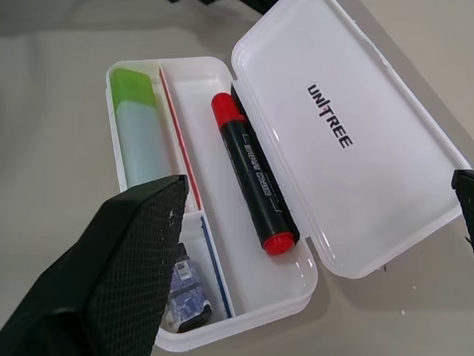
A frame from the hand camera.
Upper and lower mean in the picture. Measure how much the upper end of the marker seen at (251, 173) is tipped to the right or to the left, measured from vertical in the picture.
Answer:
21° left
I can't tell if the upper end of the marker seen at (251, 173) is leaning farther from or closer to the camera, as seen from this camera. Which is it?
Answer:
farther
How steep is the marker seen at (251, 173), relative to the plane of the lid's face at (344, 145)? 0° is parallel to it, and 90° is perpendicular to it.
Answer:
2°
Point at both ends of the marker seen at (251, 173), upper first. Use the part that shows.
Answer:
(220, 93) and (281, 253)
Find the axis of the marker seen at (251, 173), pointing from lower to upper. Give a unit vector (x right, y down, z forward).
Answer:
x=-0.27, y=-0.78, z=0.56
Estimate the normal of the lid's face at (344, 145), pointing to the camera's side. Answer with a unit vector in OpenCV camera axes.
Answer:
x=-0.69, y=-0.21, z=-0.69
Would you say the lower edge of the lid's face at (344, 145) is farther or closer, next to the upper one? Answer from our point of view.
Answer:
closer
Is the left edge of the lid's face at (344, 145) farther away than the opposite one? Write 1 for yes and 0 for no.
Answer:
1
